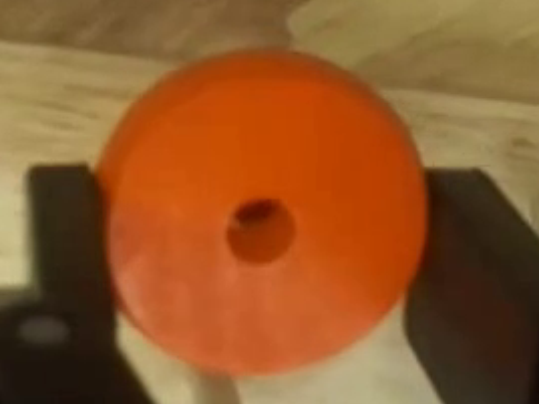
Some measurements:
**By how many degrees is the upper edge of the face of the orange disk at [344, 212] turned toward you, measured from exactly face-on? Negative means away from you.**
17

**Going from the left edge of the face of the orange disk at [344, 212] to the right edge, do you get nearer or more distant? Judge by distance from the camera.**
more distant

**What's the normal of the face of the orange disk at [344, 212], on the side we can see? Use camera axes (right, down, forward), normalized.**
x=0.23, y=0.27, z=-0.93

